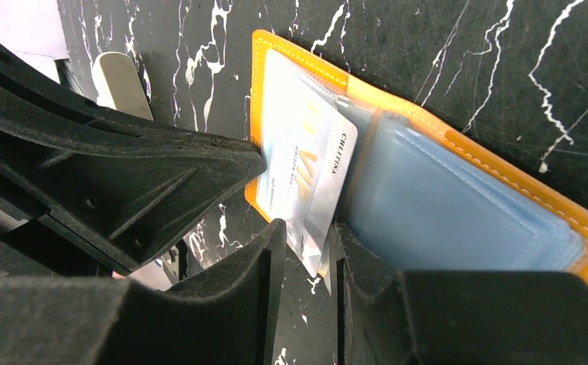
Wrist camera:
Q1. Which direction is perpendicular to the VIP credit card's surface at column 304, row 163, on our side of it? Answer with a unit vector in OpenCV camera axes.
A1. x=-0.83, y=0.24, z=-0.51

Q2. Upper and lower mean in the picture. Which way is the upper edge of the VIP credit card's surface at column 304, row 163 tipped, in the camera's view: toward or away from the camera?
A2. toward the camera

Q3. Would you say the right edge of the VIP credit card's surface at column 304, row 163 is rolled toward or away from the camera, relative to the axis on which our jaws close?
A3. toward the camera

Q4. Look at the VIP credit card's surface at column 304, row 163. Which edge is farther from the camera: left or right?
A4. the left edge

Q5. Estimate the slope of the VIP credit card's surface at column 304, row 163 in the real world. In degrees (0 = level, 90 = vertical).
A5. 7°

